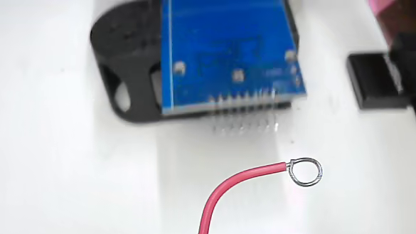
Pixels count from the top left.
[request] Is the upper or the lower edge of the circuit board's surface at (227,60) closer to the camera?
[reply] The lower edge
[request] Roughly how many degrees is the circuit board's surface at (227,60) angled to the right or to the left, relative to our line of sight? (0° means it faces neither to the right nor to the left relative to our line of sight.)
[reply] To the left by 2 degrees
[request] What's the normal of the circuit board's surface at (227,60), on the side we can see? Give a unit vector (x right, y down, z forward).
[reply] [-0.06, -0.62, -0.79]
